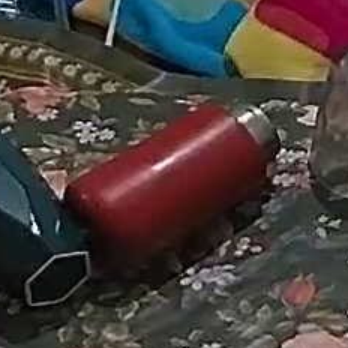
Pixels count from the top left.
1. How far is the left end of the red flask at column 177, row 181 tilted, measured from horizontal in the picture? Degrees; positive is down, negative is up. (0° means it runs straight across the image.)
33
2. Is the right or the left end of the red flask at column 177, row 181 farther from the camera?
right
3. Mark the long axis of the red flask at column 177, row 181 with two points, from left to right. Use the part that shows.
column 84, row 239 and column 269, row 118
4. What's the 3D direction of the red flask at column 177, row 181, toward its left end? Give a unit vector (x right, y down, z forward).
(-0.76, 0.54, -0.38)
